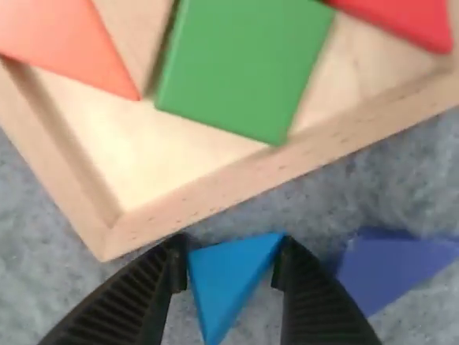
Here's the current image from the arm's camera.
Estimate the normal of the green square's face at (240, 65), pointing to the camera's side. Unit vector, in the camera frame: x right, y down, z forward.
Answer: x=0.15, y=0.31, z=-0.94
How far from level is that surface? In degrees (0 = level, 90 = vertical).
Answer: 2 degrees.
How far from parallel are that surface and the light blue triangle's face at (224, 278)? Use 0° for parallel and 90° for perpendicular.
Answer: 53 degrees.
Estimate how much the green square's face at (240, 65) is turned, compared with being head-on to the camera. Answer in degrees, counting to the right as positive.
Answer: 10
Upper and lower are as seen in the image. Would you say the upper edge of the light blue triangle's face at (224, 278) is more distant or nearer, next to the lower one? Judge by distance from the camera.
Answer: More distant.
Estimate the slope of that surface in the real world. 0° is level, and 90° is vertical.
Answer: 54 degrees.
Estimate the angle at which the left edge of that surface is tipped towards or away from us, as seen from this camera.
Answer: 2 degrees away.
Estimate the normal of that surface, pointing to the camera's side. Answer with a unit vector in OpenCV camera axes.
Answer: x=-0.03, y=-0.56, z=-0.83
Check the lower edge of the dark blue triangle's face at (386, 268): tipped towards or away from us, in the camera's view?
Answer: Away.
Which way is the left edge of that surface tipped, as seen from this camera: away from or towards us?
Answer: Towards.
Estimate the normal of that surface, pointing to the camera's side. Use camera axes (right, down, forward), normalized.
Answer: x=0.16, y=0.37, z=-0.92
